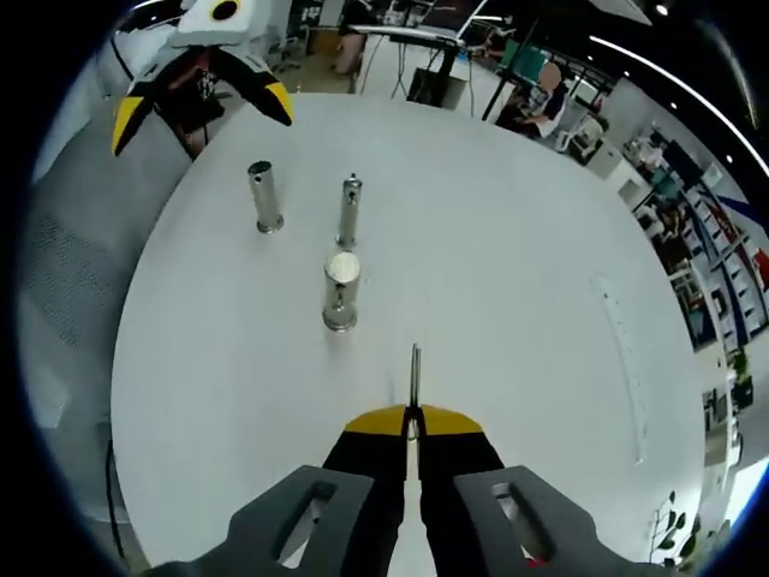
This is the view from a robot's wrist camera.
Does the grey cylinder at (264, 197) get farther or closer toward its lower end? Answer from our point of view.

farther

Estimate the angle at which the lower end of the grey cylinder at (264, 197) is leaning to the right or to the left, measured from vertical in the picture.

right by 11°

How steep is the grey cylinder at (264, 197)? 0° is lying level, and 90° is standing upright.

89°

